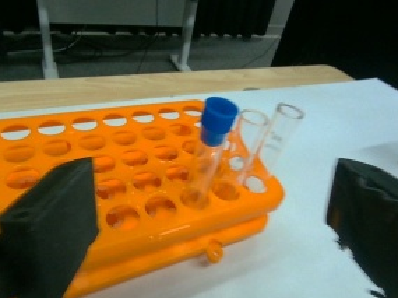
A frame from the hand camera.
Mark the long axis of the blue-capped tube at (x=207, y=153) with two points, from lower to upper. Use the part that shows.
(x=192, y=207) and (x=223, y=98)
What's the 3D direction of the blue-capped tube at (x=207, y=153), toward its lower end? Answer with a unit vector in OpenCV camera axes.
[-0.17, 0.69, 0.70]
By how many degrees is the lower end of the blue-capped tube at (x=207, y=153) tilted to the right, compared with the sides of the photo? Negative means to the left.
-16
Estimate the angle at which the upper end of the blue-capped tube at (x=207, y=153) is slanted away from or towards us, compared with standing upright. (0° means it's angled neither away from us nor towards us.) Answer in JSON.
{"direction": "towards", "degrees": 7}
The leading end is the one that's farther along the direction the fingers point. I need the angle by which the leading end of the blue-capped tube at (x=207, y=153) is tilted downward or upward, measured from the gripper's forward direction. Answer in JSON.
{"direction": "down", "degrees": 58}
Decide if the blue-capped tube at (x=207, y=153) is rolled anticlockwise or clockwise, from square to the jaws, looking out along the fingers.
clockwise
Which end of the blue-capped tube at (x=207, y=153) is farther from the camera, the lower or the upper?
lower
